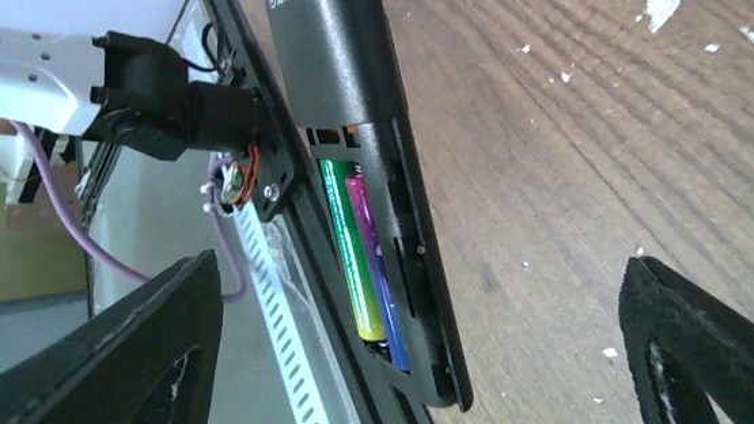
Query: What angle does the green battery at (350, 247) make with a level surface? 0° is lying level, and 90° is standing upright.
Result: 20 deg
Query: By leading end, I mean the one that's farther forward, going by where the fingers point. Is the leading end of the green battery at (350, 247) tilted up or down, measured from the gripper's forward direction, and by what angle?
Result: 67 deg up
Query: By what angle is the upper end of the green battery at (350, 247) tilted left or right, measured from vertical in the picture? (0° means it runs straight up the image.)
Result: 14 deg left
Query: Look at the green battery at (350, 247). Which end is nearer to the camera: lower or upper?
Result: upper
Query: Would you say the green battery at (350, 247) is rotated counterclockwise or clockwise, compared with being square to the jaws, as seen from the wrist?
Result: counterclockwise
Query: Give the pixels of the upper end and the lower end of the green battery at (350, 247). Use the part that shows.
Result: (328, 158) and (375, 342)
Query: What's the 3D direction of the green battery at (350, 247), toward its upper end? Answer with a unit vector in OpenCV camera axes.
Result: (-0.25, -0.95, -0.20)
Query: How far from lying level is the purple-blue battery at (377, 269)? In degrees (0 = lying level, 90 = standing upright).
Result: 21 deg
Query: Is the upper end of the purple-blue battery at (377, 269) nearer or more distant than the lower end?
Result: nearer
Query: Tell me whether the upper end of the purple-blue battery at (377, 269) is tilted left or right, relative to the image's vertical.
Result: left
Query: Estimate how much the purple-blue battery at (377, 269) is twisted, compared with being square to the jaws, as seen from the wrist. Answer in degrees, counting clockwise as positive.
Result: -15
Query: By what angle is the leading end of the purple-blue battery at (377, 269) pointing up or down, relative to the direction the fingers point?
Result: 68 deg up
